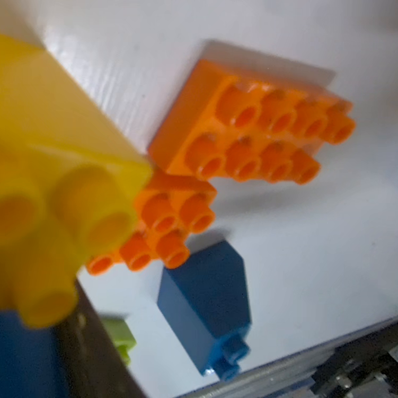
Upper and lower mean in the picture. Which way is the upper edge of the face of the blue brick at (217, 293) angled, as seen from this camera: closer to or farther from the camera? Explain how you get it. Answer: Normal (right, down, forward): (0.42, -0.42, -0.81)
Result: farther from the camera
